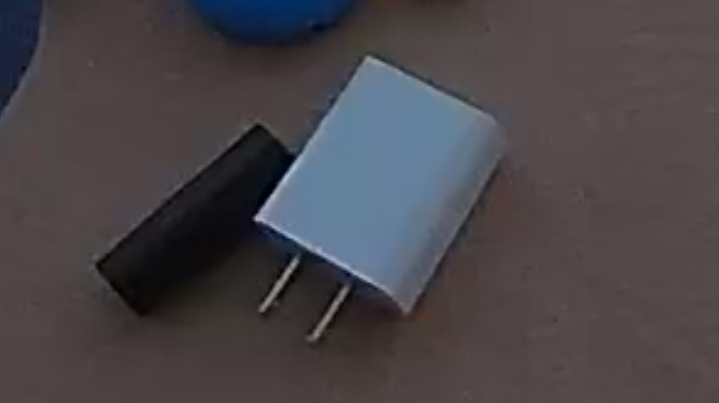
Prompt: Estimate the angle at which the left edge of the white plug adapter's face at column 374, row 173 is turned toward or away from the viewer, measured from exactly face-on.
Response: 8 degrees away

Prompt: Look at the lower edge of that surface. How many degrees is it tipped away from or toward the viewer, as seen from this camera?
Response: 21 degrees toward

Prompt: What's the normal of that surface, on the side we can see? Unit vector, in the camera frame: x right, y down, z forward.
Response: [-0.15, -0.33, -0.93]

